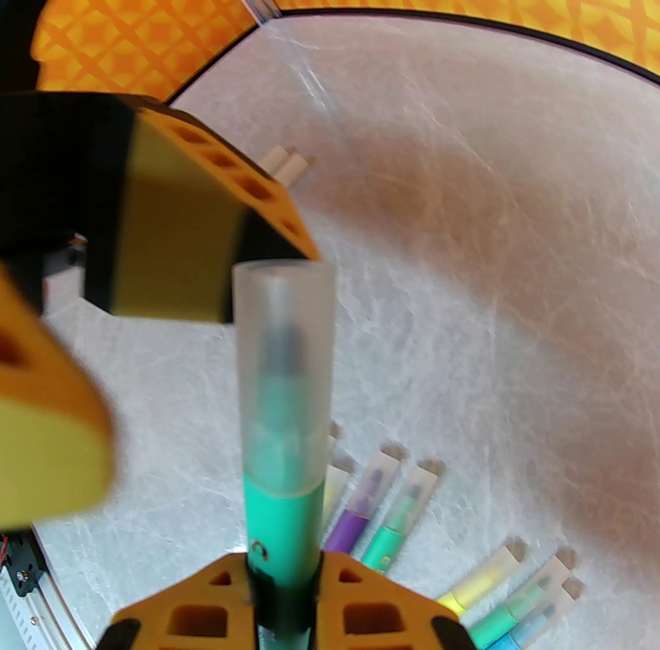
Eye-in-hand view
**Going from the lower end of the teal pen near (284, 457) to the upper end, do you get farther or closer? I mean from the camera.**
closer

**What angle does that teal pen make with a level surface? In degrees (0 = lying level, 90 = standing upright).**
36°

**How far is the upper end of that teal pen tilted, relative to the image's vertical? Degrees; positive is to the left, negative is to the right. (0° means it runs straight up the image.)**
-1

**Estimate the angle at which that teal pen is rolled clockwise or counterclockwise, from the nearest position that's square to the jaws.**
0°

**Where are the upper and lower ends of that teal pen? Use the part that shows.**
(286, 261) and (282, 647)

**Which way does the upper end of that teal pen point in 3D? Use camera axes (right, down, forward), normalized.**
(0.03, -0.97, -0.25)

